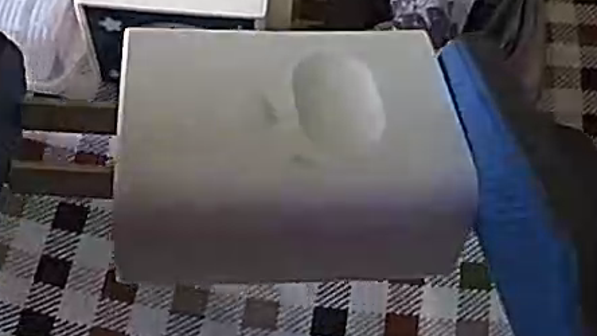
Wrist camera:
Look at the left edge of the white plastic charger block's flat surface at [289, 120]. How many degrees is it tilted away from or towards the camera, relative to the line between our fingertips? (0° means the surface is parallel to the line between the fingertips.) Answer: towards by 5 degrees
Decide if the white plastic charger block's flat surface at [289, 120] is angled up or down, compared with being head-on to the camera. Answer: up
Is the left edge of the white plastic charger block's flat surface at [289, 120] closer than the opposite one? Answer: yes
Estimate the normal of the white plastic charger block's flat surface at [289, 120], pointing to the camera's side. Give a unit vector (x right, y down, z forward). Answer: x=0.14, y=-0.63, z=-0.77
